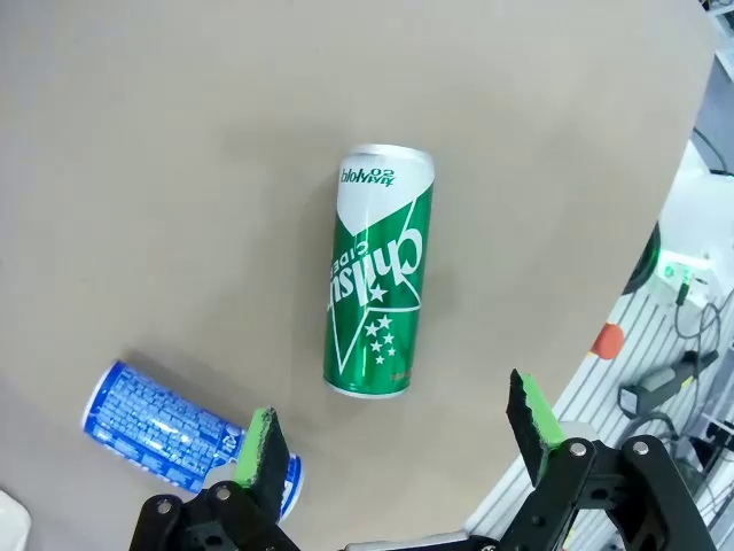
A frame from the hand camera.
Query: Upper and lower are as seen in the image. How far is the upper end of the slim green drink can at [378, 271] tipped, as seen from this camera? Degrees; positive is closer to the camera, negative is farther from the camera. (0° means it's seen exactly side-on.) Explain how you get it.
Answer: Ends: upper [392, 145]; lower [363, 397]
Axis, lower to upper (right, down, forward): x=0.11, y=-0.99, z=-0.12
Result: 7
